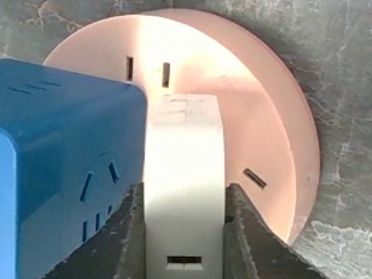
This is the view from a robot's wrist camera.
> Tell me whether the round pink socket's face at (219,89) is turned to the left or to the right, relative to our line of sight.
to the left
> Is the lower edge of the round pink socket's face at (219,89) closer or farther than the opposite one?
farther
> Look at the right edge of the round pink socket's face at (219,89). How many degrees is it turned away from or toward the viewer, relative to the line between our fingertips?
23 degrees toward the viewer
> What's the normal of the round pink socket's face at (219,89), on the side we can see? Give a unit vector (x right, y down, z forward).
(-0.40, 0.23, -0.89)
